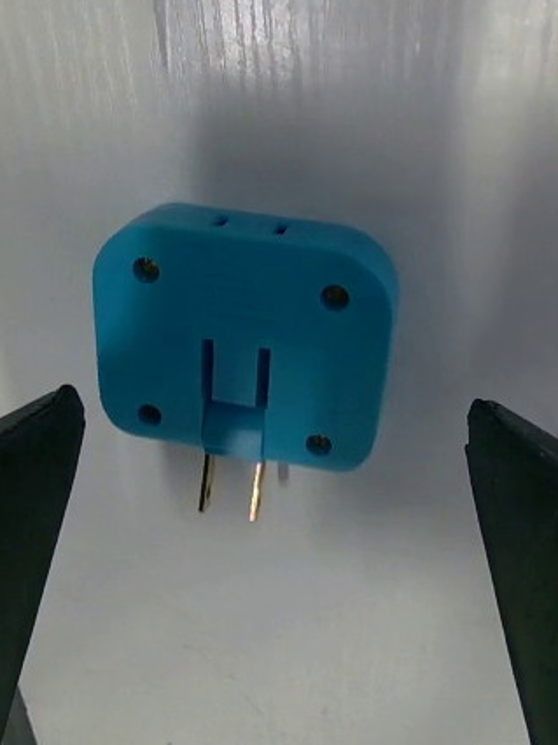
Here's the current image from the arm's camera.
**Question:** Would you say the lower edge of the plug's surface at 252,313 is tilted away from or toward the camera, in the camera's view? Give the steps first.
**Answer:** Normal (right, down, forward): [-0.20, 0.48, -0.86]
Result: away

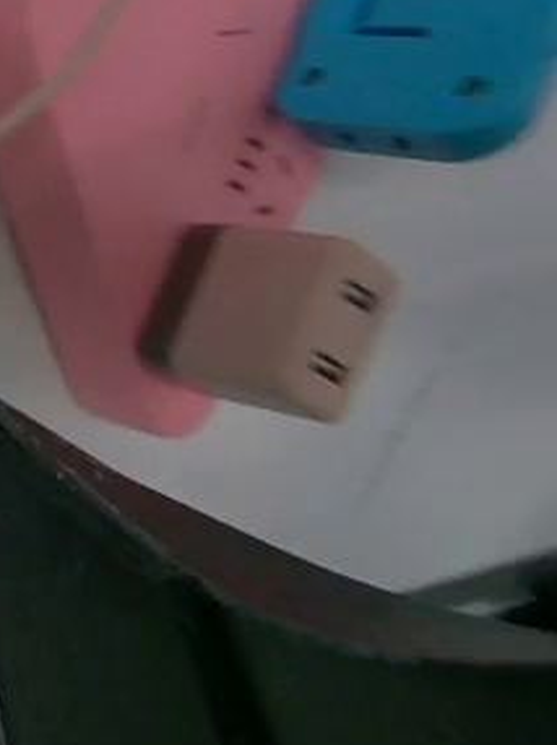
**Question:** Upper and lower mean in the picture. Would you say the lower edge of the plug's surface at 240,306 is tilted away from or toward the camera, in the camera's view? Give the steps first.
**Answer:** Normal (right, down, forward): [-0.48, -0.35, -0.80]
Result: toward

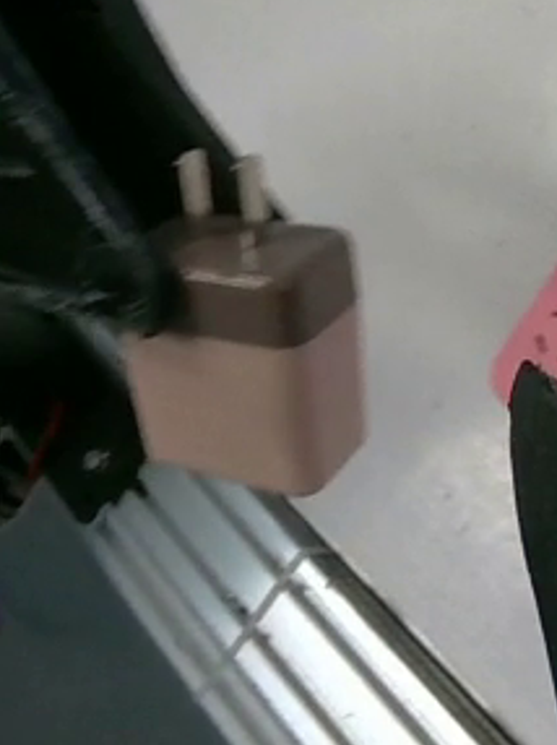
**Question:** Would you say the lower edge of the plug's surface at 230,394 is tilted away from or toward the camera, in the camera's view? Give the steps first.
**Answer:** Normal (right, down, forward): [-0.46, 0.48, -0.75]
Result: away

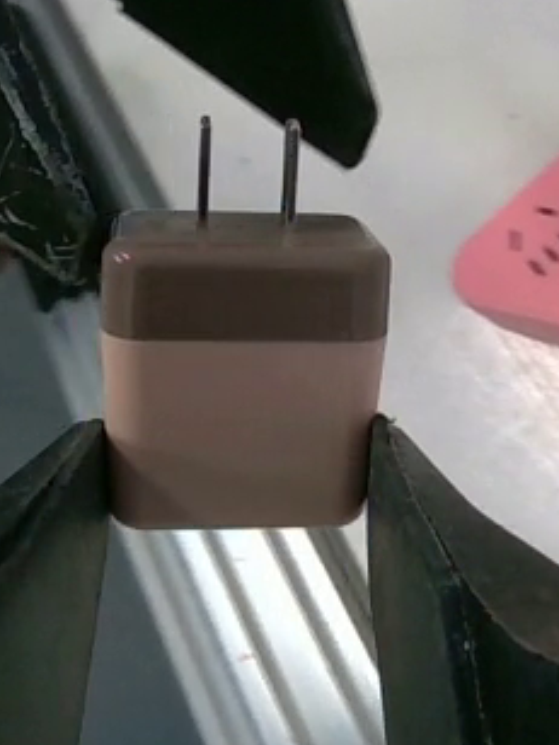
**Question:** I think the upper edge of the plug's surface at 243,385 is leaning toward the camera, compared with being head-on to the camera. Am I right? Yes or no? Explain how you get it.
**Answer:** Normal (right, down, forward): [0.07, 0.34, -0.94]
Result: yes

